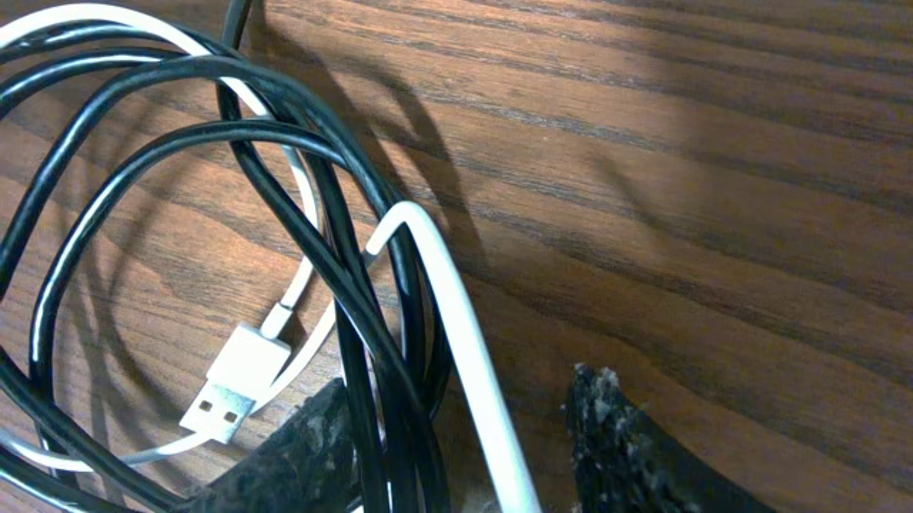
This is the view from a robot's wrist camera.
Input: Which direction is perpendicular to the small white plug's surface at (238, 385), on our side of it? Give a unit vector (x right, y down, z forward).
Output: [-0.10, 0.00, -1.00]
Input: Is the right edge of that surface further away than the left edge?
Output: Nope
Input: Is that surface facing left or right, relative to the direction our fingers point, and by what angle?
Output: 6 degrees left
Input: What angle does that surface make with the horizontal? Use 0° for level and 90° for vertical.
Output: 9 degrees
